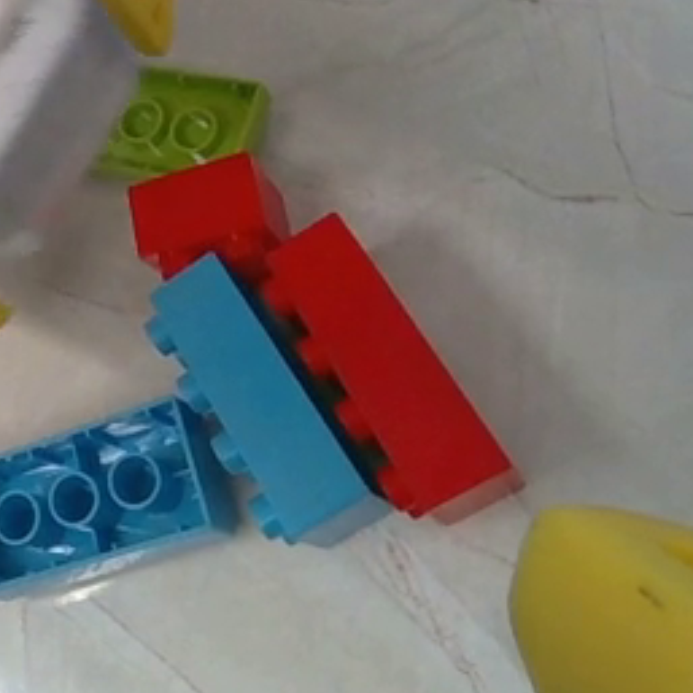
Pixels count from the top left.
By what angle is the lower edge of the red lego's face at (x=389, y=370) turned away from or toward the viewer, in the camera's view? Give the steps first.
Normal (right, down, forward): (-0.19, -0.22, -0.96)
Result: 12° toward the viewer.
